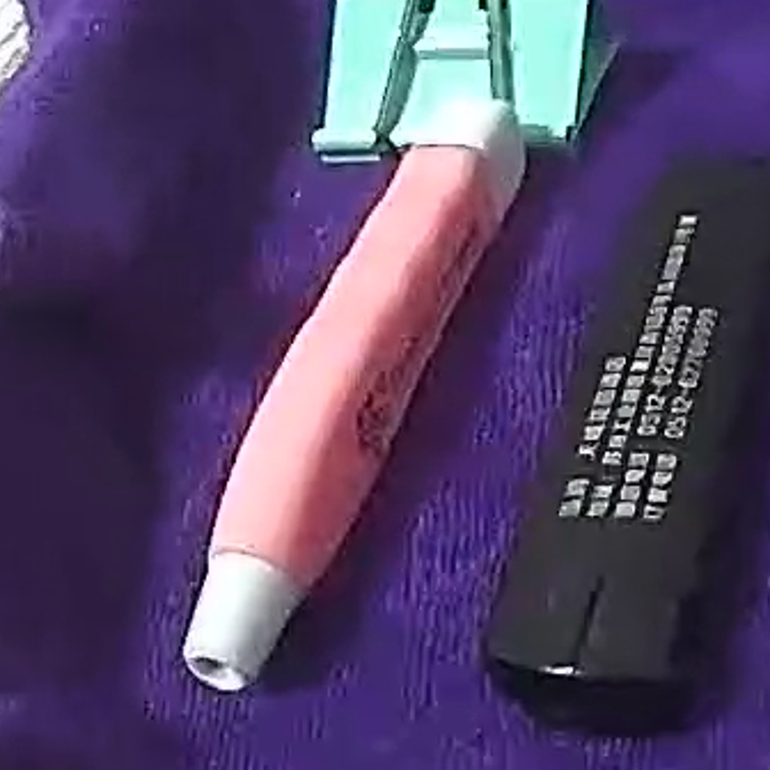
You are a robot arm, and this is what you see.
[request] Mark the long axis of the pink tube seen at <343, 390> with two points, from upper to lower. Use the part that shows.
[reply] <501, 105> and <212, 690>
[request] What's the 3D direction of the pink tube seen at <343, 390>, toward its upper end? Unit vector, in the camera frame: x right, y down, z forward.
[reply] x=0.36, y=-0.74, z=0.57
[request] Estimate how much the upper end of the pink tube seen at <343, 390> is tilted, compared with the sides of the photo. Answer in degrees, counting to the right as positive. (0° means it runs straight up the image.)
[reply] 26
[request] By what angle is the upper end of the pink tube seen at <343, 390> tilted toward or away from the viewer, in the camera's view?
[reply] Away by 36°.
